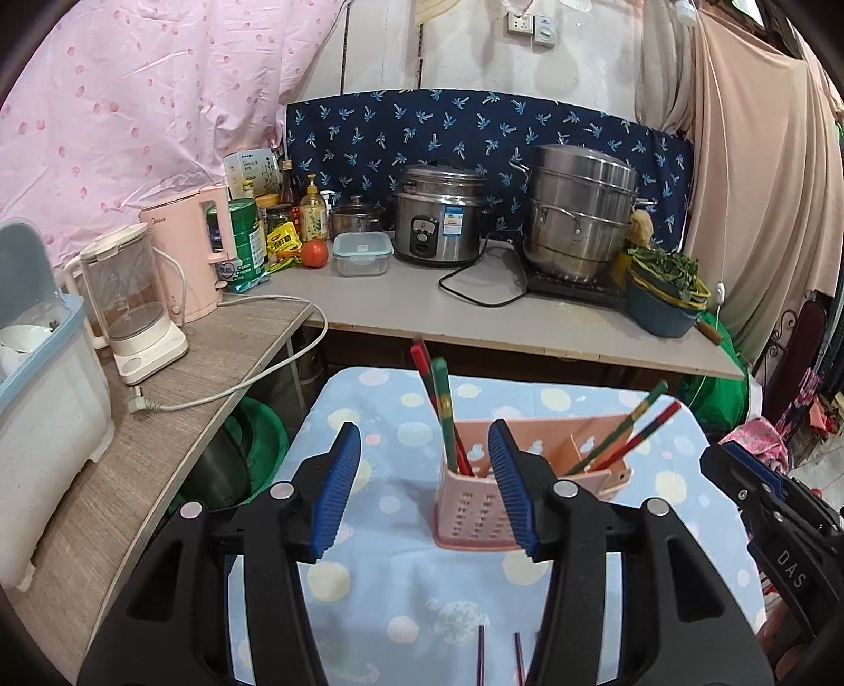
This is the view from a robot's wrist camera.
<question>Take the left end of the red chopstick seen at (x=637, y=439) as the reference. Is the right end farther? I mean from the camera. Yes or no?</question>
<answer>no</answer>
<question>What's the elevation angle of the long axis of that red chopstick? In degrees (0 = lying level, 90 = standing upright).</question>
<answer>65 degrees</answer>
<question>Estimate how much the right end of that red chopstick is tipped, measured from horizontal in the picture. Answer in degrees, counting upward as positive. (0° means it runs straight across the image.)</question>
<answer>39</answer>
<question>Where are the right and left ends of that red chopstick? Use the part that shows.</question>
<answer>(x=679, y=402) and (x=592, y=474)</answer>
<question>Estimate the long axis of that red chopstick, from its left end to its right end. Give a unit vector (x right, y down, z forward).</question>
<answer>(0.44, -0.70, -0.56)</answer>
